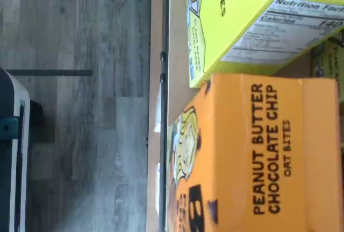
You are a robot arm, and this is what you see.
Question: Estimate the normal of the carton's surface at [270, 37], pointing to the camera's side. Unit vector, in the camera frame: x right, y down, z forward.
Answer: x=-0.02, y=0.99, z=-0.17

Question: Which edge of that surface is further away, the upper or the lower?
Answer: the lower edge

